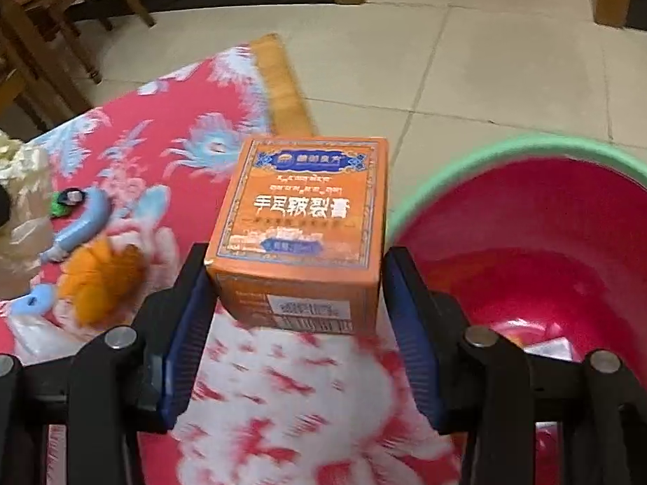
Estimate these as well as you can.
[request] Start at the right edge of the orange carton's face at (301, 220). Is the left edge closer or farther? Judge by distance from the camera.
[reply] farther
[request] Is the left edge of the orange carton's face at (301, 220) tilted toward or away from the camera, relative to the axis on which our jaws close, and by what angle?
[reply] 9° away from the camera
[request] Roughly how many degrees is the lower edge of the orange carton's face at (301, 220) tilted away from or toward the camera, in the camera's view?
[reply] 29° toward the camera
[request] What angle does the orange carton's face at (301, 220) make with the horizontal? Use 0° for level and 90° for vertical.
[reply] 9°
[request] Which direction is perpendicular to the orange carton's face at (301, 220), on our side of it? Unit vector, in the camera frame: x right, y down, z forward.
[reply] x=-0.11, y=-0.44, z=-0.89
